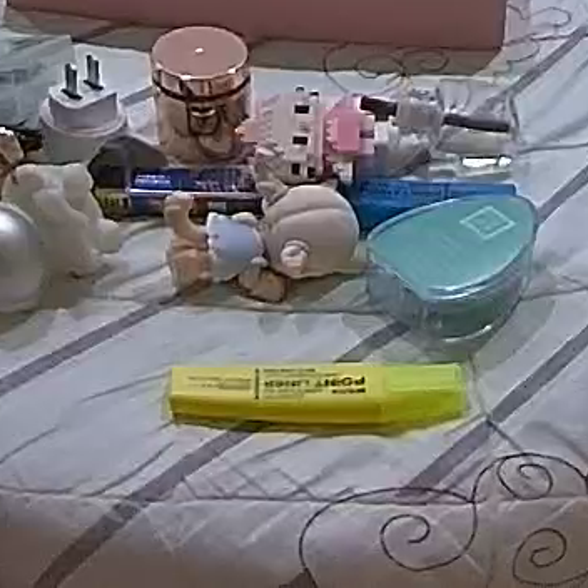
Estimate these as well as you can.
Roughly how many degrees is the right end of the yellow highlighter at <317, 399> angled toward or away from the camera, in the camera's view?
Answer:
0 deg
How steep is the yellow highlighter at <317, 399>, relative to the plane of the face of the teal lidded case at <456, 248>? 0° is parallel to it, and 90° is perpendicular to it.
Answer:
2 deg
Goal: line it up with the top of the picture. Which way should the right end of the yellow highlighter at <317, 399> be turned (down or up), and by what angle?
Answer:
0 deg
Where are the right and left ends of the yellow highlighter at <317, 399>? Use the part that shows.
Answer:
<468, 393> and <166, 395>
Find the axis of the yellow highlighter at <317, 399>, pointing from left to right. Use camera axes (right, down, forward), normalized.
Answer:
x=1.00, y=-0.01, z=-0.02
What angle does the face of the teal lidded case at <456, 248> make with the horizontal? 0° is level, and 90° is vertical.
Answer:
4 deg
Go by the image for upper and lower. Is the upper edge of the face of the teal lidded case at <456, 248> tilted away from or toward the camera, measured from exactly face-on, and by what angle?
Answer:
46 deg away from the camera
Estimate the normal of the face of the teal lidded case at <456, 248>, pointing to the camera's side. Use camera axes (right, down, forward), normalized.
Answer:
x=-0.05, y=-0.69, z=-0.73
